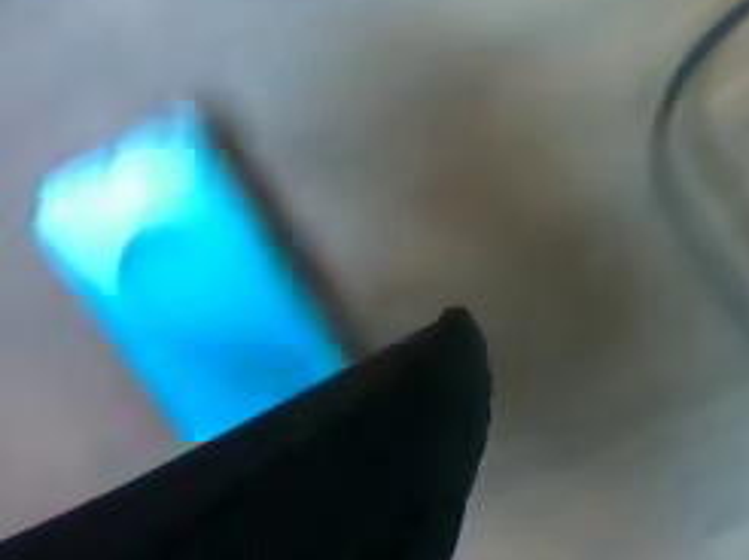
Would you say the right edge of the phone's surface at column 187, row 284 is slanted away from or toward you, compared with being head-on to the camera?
toward
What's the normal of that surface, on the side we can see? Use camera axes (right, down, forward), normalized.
(-0.52, 0.38, -0.76)
